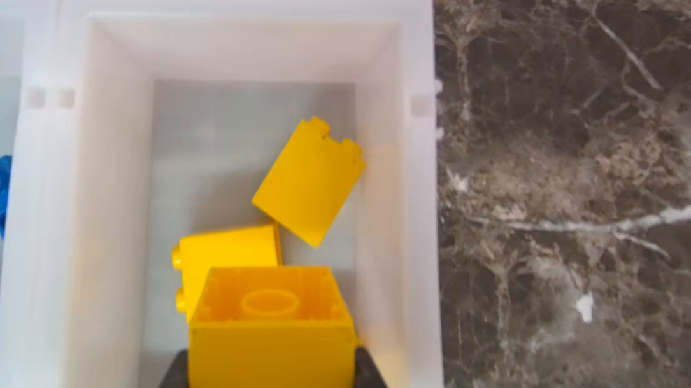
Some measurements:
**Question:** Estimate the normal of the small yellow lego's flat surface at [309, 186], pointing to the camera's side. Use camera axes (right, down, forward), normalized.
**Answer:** x=0.16, y=-0.01, z=-0.99

